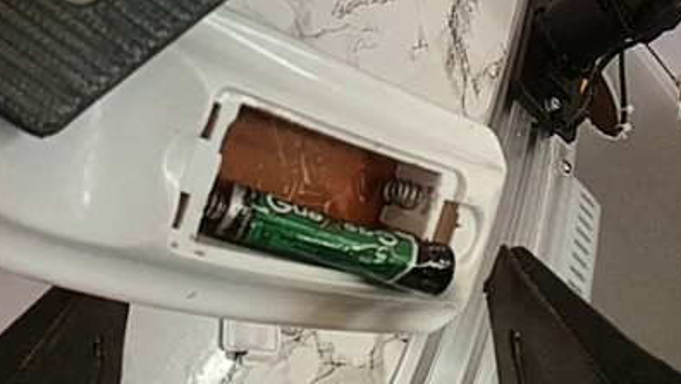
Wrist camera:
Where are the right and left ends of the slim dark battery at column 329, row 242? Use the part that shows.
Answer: column 453, row 274 and column 208, row 202
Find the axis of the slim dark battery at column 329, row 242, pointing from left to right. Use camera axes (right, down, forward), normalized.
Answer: (0.80, 0.29, 0.53)
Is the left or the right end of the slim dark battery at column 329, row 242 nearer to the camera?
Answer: left
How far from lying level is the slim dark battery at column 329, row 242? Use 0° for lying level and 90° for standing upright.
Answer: 1 deg
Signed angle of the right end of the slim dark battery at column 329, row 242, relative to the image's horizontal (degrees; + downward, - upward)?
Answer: 16
